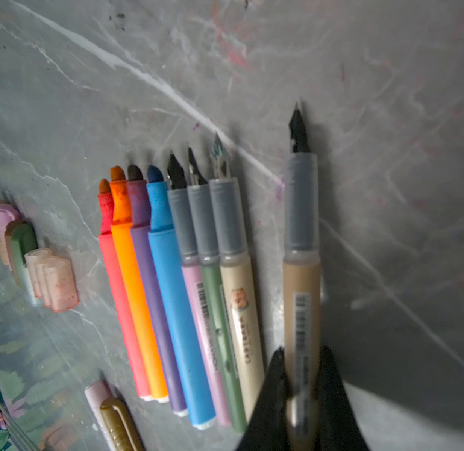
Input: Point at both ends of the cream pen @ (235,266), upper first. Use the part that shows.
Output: (217,134) and (257,417)
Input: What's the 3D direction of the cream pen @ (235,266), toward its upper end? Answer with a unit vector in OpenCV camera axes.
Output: x=-0.14, y=-0.97, z=-0.18
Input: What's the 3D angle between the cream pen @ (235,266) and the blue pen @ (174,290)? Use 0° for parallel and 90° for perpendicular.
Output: 2 deg
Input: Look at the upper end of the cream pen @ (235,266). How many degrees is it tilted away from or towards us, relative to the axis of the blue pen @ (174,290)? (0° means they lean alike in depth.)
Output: towards by 2 deg
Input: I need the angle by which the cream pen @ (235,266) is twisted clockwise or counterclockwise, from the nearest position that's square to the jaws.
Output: CCW by 6 deg
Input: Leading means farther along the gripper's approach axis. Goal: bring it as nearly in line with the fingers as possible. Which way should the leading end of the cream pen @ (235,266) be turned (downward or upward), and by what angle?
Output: turn it down by 74 deg
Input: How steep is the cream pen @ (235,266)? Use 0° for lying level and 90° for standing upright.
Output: 1 deg
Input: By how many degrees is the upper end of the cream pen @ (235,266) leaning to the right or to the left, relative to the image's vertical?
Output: left by 8 deg
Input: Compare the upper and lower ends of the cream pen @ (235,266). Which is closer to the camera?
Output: upper
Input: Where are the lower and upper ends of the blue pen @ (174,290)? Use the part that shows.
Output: (203,430) and (149,166)
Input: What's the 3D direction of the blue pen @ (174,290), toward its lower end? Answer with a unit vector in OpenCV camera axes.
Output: x=0.16, y=0.98, z=0.15
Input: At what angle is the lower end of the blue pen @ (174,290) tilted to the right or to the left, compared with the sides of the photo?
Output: right by 12 deg
